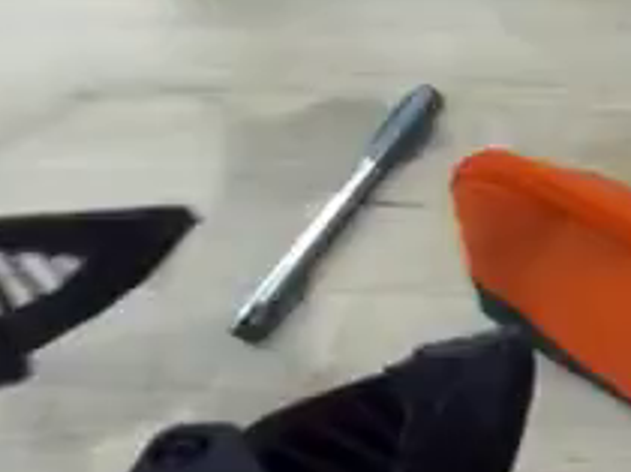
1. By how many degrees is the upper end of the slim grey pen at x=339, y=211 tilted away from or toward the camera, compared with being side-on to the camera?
Away from the camera by 4 degrees
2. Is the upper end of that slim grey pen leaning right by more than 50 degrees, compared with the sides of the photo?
Nope
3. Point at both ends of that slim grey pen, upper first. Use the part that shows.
x=434, y=91 and x=239, y=337
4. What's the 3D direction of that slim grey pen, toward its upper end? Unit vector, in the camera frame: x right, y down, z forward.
[0.59, -0.81, 0.03]
